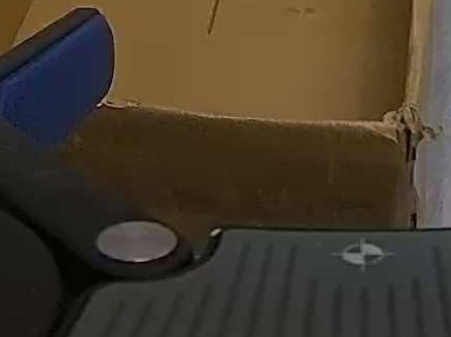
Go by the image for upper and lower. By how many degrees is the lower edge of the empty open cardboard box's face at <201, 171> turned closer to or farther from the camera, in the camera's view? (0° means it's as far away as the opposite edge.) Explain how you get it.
Normal (right, down, forward): x=-0.19, y=0.81, z=-0.55
Result: 57° farther
